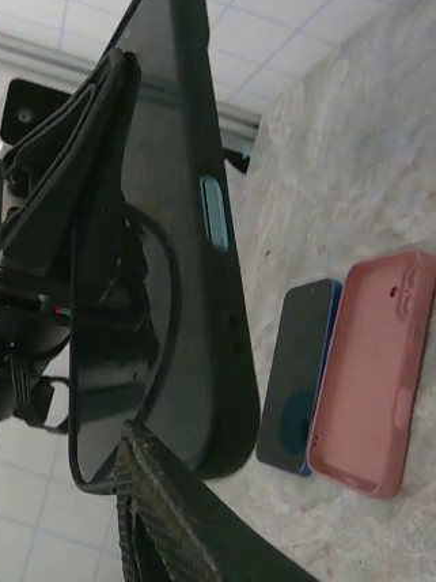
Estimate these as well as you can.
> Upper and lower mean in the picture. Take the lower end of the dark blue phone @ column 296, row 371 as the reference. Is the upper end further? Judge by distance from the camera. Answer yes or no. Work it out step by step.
Ends: upper column 312, row 276; lower column 279, row 468
Axis, lower to upper (right, down, forward): x=0.19, y=-0.95, z=0.24
Result: Yes.
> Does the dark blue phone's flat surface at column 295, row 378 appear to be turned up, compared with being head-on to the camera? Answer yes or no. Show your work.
Normal (right, down, forward): x=-0.90, y=-0.27, z=-0.35
Result: Yes.
